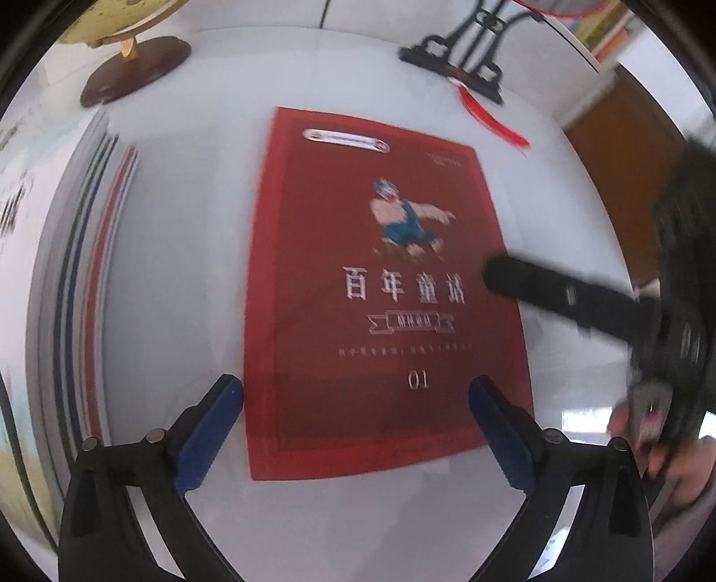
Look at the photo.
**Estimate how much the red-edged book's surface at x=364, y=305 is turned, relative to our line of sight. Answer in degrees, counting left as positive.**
-18

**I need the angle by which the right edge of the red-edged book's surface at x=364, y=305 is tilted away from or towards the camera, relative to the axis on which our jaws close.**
15 degrees away from the camera.

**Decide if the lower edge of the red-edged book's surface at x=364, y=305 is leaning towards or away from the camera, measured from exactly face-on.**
Towards the camera.

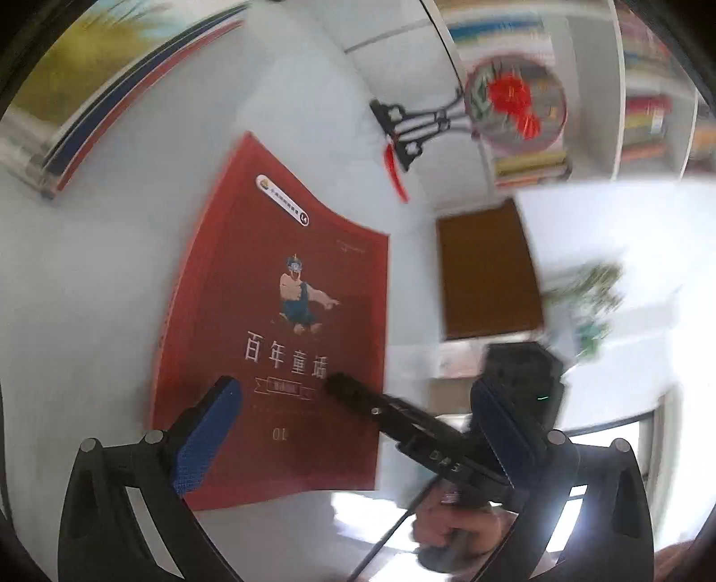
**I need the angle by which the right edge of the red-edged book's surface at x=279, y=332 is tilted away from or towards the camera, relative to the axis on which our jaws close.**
56 degrees away from the camera.

